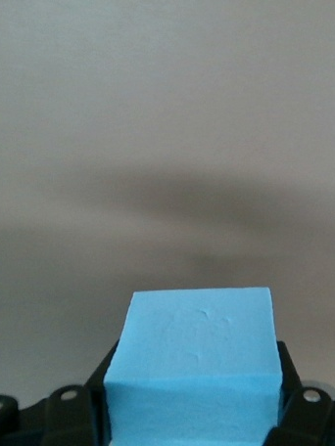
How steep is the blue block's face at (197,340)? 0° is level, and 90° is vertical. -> 85 degrees
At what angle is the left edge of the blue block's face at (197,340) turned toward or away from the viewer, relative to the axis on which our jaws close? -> 0 degrees
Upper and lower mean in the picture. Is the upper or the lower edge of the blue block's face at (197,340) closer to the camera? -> the lower edge
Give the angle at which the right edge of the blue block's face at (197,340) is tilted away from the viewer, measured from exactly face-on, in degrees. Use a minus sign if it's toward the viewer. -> -5
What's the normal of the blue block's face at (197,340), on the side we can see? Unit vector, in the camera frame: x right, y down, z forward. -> (-0.08, -0.91, -0.41)
